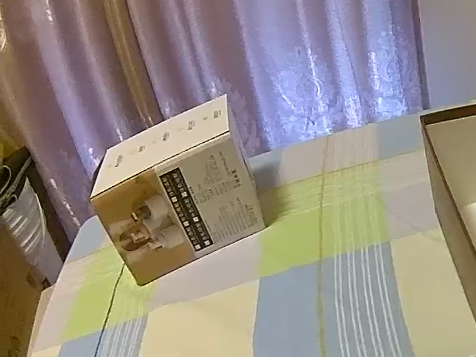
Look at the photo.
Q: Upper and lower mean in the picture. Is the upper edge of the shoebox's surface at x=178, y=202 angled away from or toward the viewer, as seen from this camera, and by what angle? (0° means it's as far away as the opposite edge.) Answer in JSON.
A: {"direction": "toward", "degrees": 28}
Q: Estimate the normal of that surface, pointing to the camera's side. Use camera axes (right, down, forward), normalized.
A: [0.08, 0.44, -0.90]
